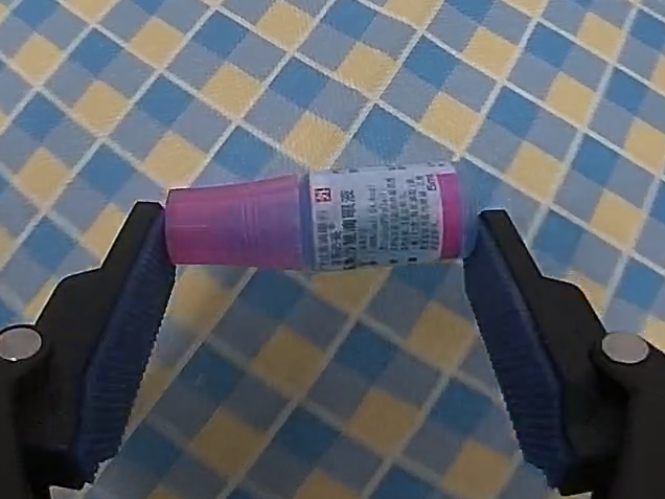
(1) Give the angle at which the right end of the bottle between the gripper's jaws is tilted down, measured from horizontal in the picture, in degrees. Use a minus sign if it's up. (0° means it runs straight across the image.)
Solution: -5
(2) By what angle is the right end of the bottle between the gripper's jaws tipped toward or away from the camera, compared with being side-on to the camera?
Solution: 5° toward
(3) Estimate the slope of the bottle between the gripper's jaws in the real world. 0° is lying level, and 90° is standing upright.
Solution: 6°
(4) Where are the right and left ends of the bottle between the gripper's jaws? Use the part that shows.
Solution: (473, 207) and (166, 233)
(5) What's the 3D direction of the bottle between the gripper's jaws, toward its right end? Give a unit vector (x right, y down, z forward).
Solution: x=0.99, y=-0.08, z=-0.06
